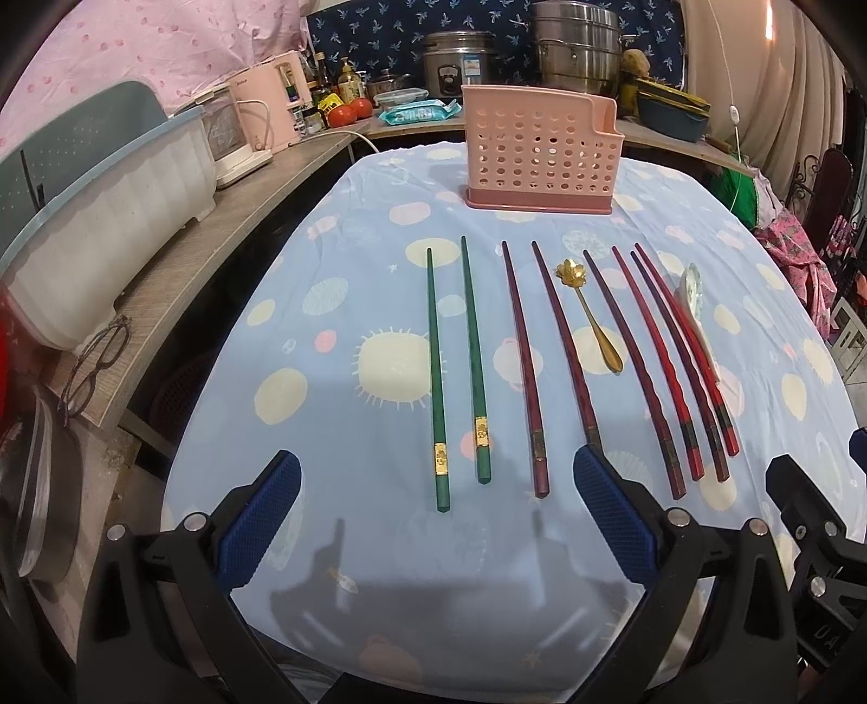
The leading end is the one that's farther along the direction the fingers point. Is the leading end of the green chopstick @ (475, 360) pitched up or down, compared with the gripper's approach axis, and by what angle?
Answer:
Up by 35 deg.
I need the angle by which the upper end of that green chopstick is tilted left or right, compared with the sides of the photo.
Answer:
Left by 5 deg.
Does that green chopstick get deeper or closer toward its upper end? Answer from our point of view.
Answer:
Deeper.
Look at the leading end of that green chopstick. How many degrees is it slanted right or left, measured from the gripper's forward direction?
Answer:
Right by 1 deg.
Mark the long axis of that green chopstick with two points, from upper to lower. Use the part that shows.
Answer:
(463, 236) and (484, 483)
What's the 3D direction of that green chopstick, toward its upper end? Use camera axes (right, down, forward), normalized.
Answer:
x=0.01, y=-0.78, z=0.63
